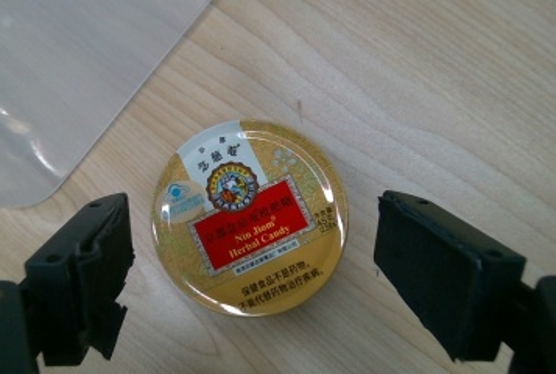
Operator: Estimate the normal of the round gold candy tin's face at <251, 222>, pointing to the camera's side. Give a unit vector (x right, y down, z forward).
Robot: x=0.06, y=-0.10, z=-0.99
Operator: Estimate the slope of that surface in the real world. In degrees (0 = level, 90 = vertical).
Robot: 0°.
